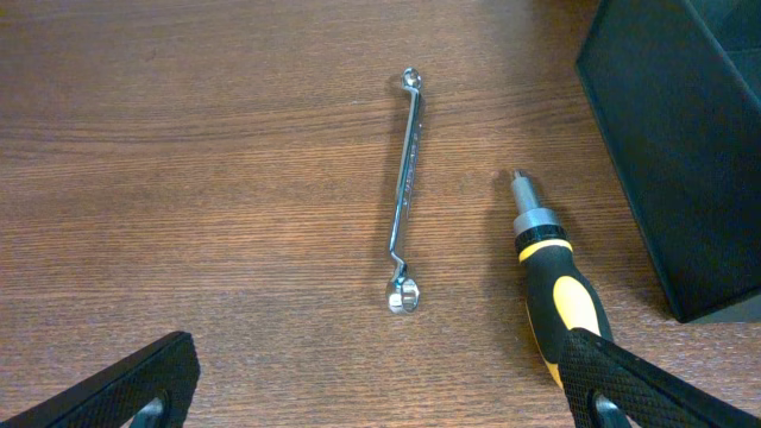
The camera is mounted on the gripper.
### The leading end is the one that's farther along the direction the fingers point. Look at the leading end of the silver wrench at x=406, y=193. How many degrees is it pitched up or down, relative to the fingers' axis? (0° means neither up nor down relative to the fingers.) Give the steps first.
Ends: upper x=419, y=68; lower x=393, y=313
Axis, lower to upper (right, down, forward): [0.12, -0.88, 0.46]
Fingers: [0.01, -0.44, 0.90]
Result: up by 37°

